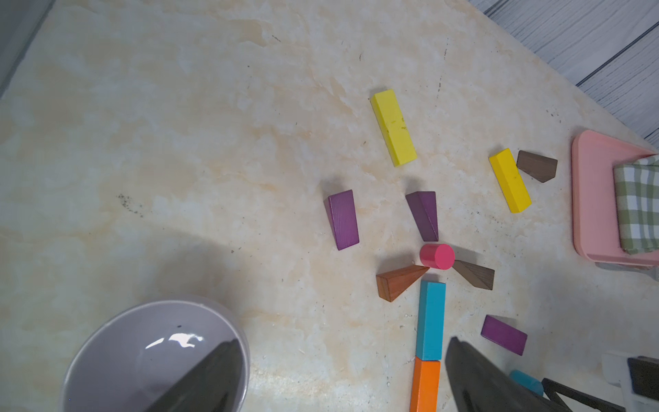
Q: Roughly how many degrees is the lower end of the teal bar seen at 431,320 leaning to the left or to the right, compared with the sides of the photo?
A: To the left by 3 deg
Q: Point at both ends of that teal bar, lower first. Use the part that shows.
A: 429,362 and 433,281
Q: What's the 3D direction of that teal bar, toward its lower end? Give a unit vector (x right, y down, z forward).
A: (-0.11, 0.98, -0.16)
